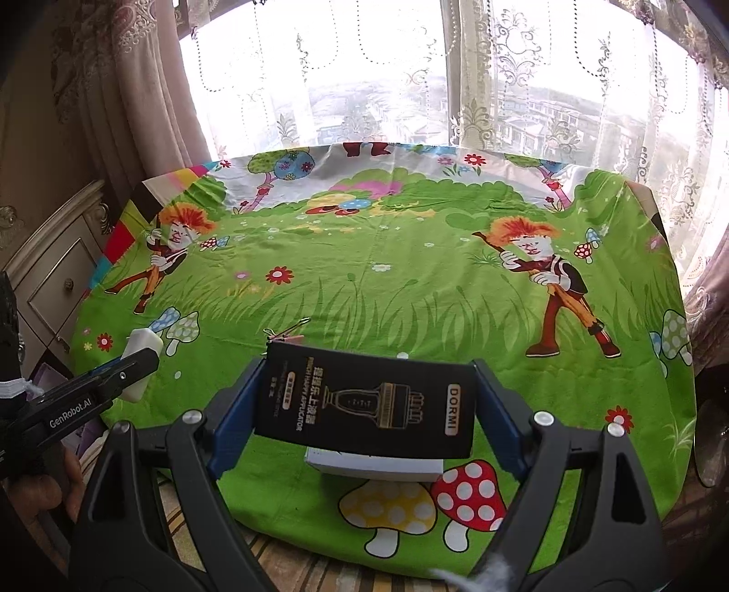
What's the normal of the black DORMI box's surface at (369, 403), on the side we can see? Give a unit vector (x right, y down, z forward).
[-0.03, -0.47, -0.88]
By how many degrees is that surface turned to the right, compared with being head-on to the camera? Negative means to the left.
-1
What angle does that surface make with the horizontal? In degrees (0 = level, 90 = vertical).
18°
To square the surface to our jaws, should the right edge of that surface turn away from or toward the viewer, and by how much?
turn it 1° away from the viewer
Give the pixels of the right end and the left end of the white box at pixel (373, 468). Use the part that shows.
(443, 471) and (304, 457)
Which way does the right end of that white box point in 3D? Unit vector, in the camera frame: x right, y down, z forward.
[0.99, 0.05, -0.15]
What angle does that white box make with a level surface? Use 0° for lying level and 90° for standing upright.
2°
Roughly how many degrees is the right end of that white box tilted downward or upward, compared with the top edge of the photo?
6° downward
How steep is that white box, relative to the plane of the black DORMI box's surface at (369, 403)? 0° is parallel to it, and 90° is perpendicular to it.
5°
